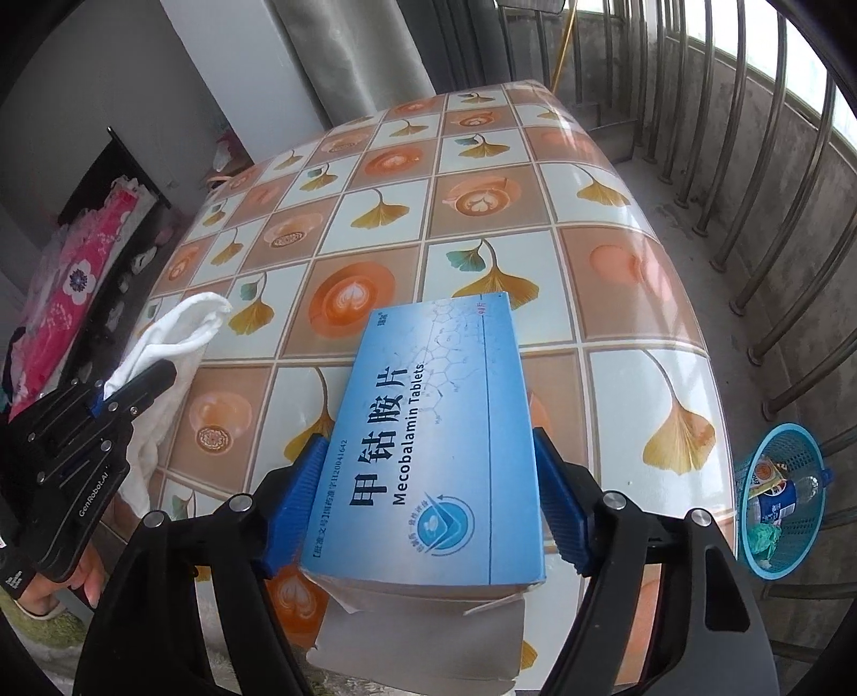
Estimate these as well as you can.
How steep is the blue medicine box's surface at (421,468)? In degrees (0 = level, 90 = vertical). 18 degrees.
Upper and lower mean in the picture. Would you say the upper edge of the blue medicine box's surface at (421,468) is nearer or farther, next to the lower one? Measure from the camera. Farther.
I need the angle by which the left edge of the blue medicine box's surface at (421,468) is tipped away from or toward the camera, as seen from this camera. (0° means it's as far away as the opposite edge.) 15 degrees away.
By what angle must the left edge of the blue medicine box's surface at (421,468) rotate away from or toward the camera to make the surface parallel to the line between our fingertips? Turn it 13 degrees toward the camera.
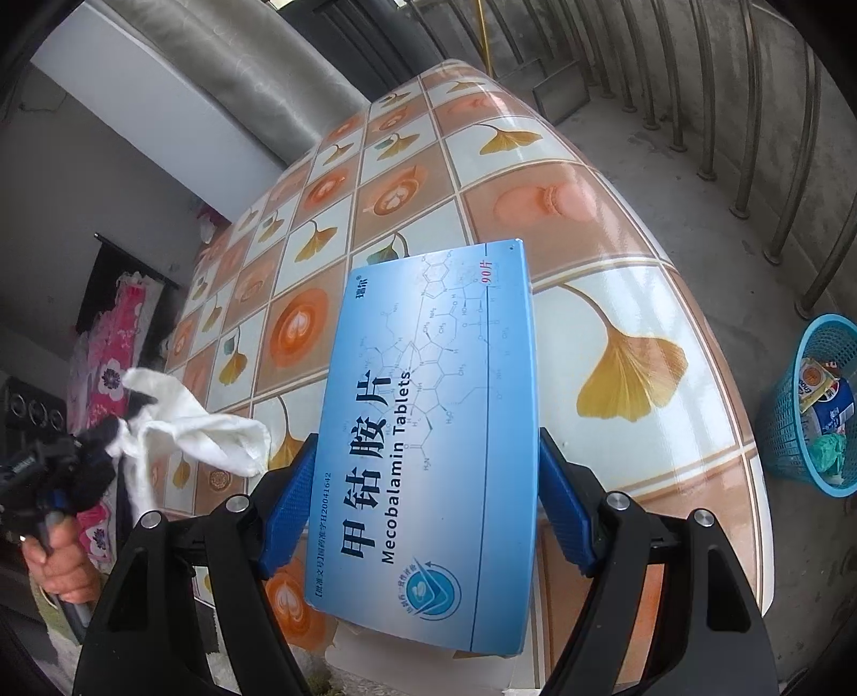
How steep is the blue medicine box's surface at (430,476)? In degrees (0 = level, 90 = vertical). 9 degrees.
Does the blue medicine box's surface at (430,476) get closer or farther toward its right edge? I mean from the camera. Closer.
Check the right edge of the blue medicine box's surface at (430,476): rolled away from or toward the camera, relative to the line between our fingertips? Toward.
